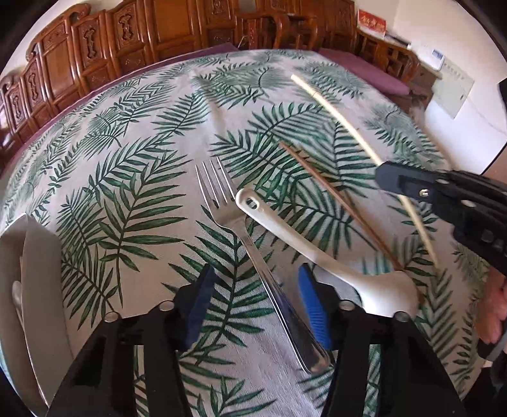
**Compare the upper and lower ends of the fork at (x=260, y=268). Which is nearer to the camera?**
Lower.

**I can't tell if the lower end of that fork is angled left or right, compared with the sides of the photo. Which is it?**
Right.

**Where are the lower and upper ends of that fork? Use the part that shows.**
(x=322, y=371) and (x=202, y=162)

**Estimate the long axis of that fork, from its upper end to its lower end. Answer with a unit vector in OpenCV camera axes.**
[0.47, 0.76, -0.44]

